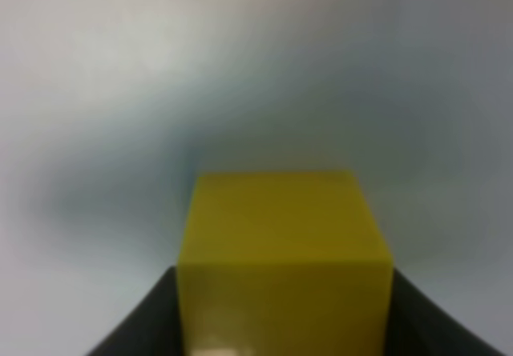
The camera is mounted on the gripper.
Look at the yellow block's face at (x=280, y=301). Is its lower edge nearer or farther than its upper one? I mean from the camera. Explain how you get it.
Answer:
Normal (right, down, forward): [0.04, 0.32, -0.95]
Result: Farther.
